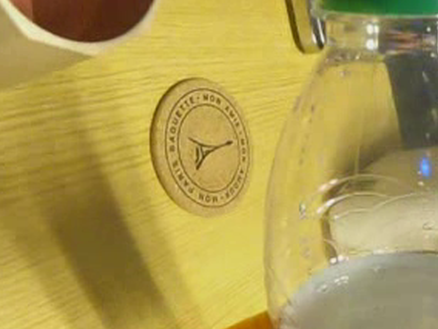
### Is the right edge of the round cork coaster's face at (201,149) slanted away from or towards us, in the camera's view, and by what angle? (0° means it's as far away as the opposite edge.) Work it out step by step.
Normal (right, down, forward): x=0.69, y=-0.18, z=-0.70
Result: away by 43°

